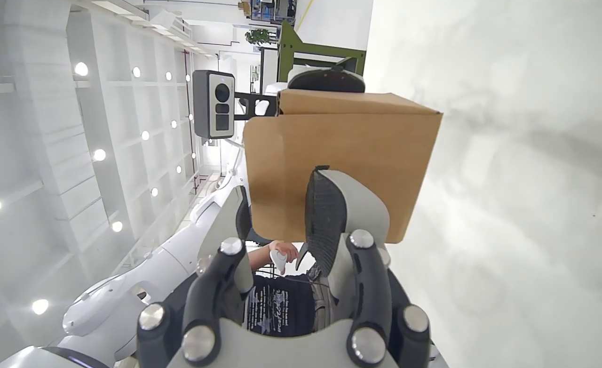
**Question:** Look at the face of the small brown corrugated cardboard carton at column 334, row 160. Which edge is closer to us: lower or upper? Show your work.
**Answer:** Normal (right, down, forward): x=0.03, y=0.40, z=-0.92
Result: Upper

